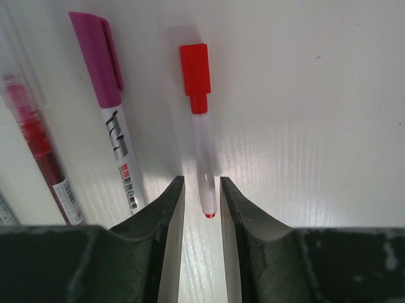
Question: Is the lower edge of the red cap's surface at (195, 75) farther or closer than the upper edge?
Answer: Farther

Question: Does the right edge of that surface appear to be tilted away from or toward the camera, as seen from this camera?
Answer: Away

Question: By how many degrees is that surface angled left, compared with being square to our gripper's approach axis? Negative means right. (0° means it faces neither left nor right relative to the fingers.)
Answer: -13

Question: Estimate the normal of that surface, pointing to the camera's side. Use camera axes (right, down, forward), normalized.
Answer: [0.20, 0.47, -0.86]

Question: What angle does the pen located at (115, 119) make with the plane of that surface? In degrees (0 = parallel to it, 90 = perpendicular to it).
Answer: 5°

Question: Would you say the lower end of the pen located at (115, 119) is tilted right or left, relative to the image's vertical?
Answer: Right

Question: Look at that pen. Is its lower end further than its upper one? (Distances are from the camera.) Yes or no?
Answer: Yes

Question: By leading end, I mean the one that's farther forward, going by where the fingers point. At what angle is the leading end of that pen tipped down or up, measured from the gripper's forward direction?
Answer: 65° up

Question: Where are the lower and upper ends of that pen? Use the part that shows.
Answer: (139, 212) and (89, 11)

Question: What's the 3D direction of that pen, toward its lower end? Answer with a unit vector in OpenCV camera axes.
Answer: [0.09, 0.90, 0.42]

